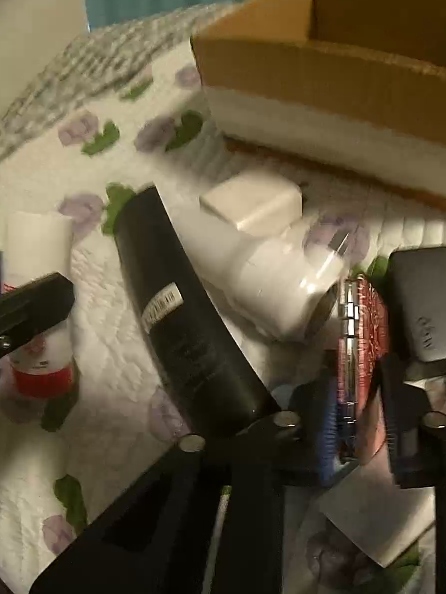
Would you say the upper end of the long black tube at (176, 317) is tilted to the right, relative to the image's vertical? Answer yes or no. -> no
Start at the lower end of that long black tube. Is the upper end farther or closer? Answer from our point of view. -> farther
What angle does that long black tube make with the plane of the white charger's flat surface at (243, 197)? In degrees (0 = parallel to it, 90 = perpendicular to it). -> 12 deg
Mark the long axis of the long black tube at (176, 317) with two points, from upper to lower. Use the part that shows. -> (133, 192) and (240, 433)
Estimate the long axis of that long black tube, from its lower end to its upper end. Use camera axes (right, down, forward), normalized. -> x=-0.44, y=-0.78, z=0.45
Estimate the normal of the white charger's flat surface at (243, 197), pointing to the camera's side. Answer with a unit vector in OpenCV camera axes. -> x=-0.25, y=-0.58, z=-0.78
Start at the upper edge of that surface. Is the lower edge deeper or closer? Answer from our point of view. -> closer
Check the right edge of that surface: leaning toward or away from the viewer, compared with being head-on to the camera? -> toward the viewer
